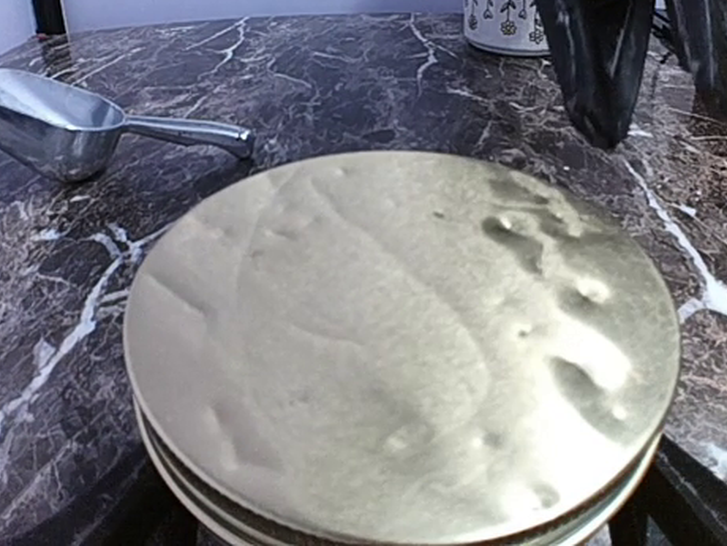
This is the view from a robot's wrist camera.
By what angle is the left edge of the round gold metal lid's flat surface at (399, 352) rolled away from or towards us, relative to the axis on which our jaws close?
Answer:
2 deg towards us.
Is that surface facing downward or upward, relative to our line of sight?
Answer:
Upward.
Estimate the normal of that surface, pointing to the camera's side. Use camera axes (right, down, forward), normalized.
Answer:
(-0.02, -0.73, -0.68)
